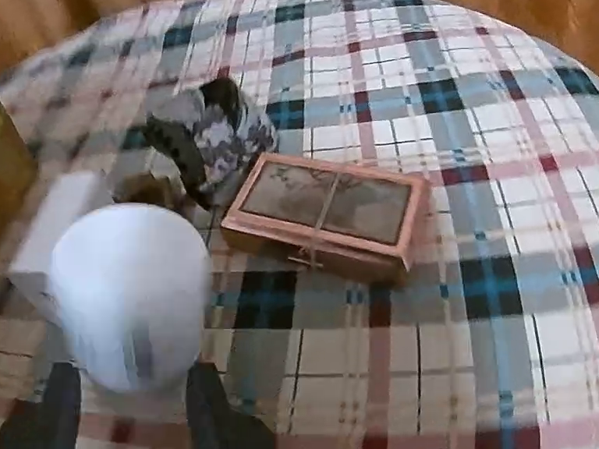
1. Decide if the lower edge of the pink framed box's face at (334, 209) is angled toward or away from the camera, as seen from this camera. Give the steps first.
Normal (right, down, forward): [-0.14, -0.62, -0.78]
Result: toward
